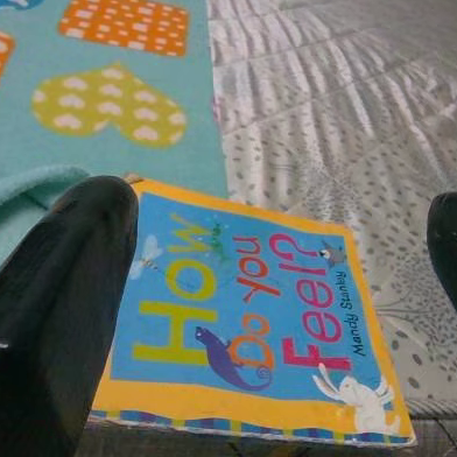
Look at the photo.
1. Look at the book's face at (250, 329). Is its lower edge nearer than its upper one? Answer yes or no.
yes
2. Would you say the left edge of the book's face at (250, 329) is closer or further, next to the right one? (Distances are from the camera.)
closer
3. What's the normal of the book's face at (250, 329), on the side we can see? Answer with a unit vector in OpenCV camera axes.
(0.32, -0.68, -0.66)
